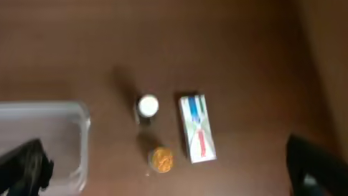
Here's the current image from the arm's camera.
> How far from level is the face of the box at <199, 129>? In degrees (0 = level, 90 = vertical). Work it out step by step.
Normal (right, down, forward): (0.21, -0.20, -0.96)
Up: (0.22, -0.19, -0.96)
Result: 1 deg.
